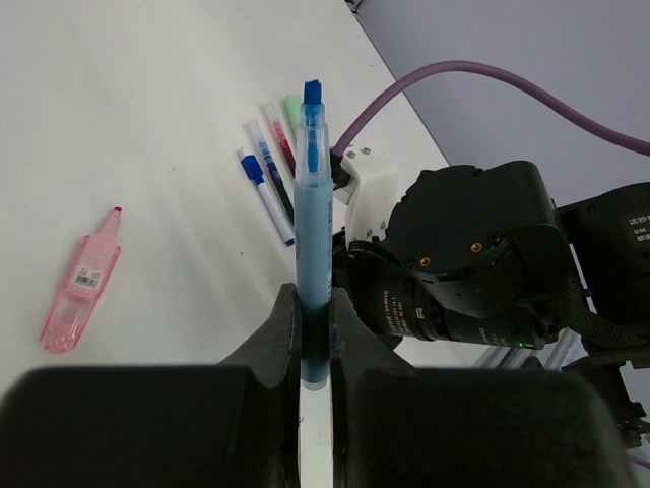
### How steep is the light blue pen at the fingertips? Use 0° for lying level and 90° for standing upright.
44°

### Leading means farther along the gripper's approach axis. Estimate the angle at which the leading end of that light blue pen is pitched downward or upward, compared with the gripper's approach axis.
67° upward

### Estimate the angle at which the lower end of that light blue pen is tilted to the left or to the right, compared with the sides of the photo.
1° to the right

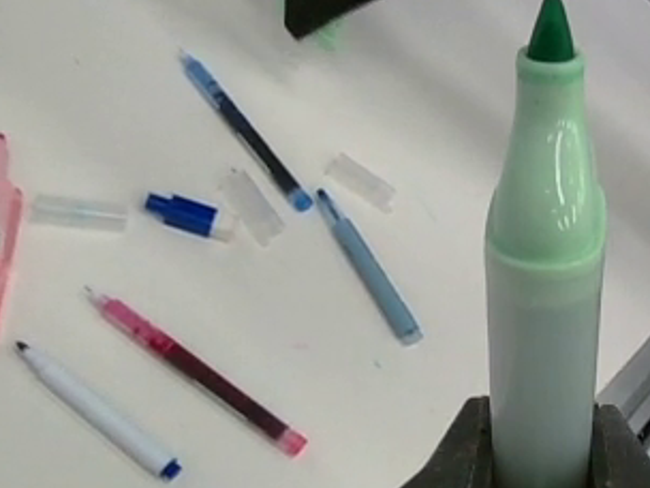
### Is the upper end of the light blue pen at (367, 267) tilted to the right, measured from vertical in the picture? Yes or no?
no

